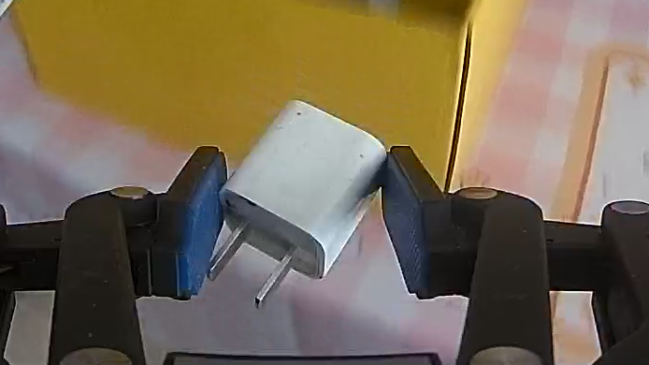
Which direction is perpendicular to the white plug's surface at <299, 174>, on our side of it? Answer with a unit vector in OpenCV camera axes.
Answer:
(0.03, -0.48, -0.88)
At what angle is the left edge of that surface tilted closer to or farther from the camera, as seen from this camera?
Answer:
0 deg
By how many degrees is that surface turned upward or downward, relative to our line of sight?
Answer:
Up by 30 deg
